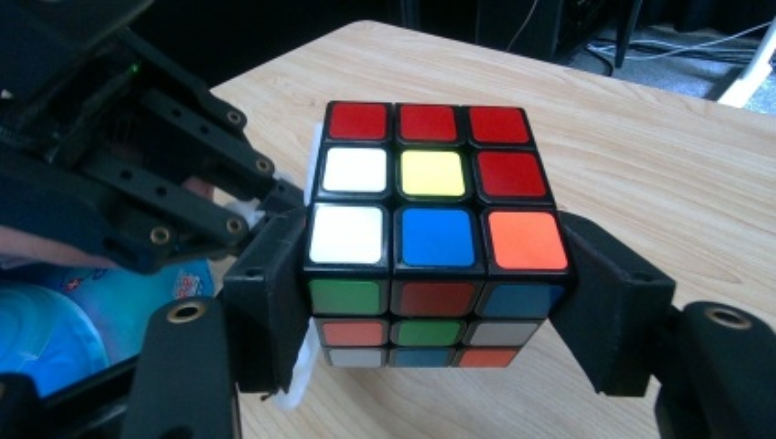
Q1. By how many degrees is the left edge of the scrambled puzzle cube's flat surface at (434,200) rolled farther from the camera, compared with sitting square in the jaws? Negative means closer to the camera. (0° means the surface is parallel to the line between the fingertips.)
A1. -2

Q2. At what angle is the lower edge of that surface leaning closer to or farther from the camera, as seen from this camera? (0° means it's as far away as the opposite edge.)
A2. 38 degrees closer

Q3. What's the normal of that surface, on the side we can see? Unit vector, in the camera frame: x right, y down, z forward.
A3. x=0.04, y=-0.58, z=-0.82

